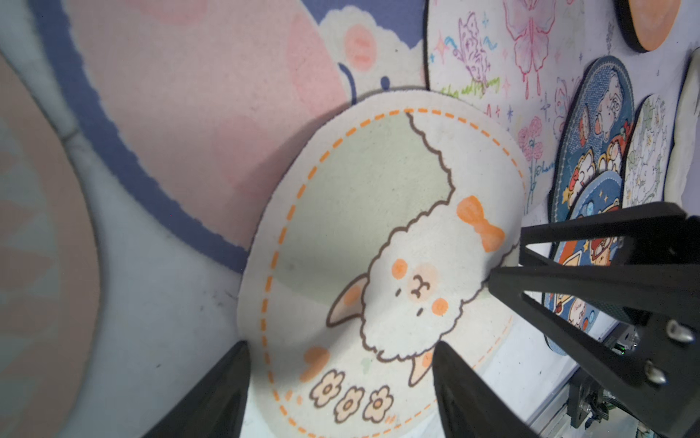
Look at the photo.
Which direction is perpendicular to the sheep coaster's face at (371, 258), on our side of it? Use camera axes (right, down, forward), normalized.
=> [0.47, 0.18, -0.86]
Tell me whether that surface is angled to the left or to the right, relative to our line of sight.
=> right
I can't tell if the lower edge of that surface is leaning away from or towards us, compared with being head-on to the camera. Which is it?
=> away
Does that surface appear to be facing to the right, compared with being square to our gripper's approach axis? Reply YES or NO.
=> YES
